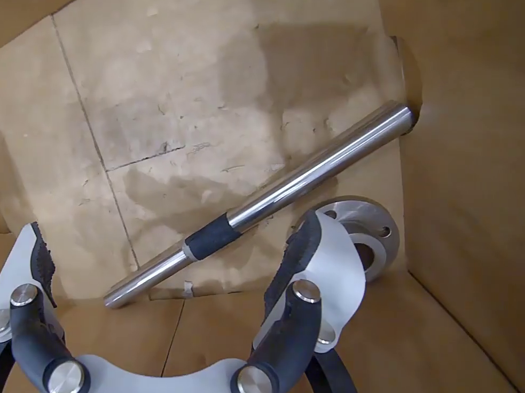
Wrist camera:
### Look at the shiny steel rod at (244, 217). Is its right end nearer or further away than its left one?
nearer

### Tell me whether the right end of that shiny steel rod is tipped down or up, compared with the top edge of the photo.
up

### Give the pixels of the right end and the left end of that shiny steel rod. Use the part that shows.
(410, 110) and (104, 302)

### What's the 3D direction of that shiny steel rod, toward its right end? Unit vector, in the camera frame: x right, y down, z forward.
[0.83, -0.55, -0.11]

